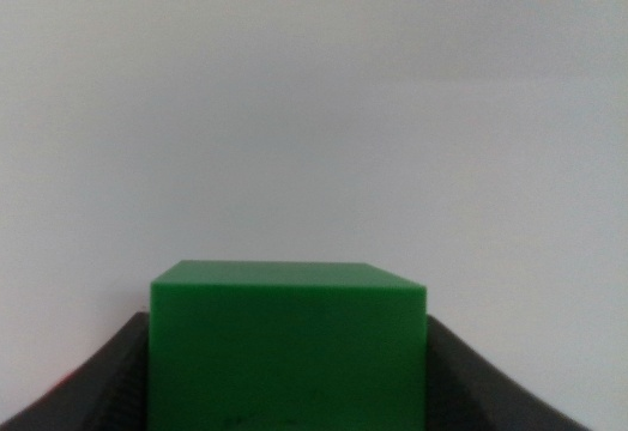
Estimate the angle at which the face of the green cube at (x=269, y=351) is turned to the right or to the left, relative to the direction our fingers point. 0°
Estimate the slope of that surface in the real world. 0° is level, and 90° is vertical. 4°
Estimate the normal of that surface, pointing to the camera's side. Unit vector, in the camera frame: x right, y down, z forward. (0.11, -0.15, -0.98)
